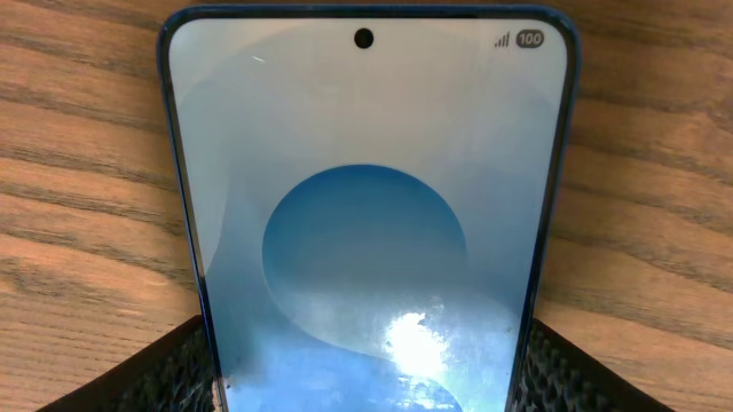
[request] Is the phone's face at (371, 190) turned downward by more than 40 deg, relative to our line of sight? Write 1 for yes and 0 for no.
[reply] 0
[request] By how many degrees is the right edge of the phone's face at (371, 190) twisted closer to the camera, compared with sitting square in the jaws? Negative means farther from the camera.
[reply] 1
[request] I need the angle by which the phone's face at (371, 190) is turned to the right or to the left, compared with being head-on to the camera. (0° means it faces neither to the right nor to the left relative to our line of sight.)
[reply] 1 deg to the left
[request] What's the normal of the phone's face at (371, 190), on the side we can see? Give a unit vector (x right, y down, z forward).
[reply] [-0.03, 0.35, -0.94]
